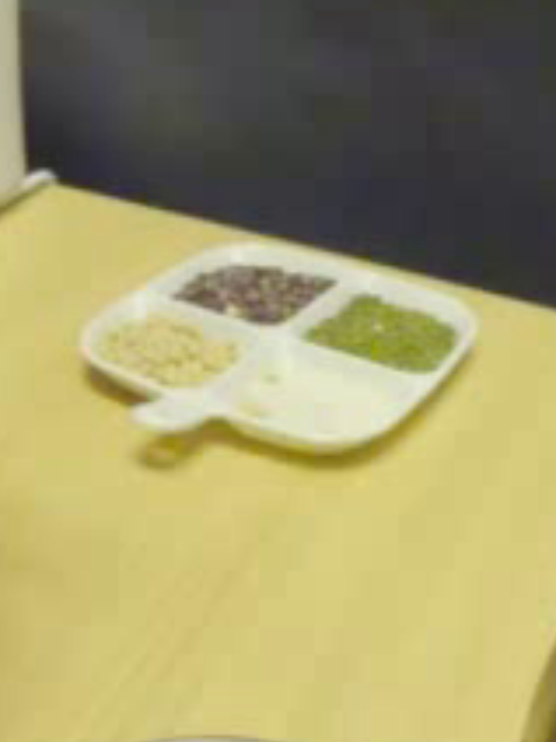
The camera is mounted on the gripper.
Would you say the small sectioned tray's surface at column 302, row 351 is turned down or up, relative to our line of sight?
Up.
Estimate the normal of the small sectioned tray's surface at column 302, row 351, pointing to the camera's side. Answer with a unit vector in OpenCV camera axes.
(0.05, -0.85, -0.52)
